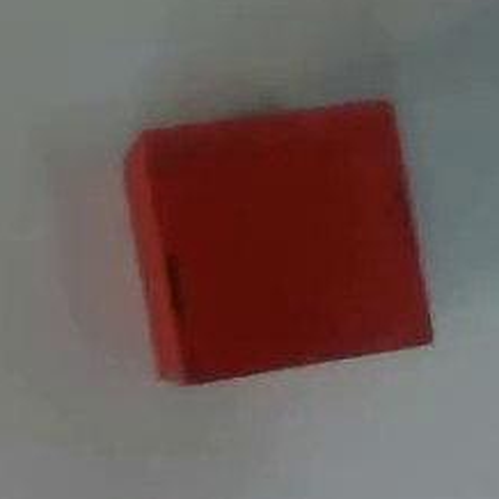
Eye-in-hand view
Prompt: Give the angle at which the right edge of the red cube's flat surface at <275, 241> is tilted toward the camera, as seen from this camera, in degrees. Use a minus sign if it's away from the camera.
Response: -10

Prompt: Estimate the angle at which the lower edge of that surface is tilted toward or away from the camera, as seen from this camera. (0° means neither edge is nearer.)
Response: Toward the camera by 5 deg

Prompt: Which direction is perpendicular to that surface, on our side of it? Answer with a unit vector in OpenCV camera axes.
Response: x=0.15, y=-0.07, z=-0.99

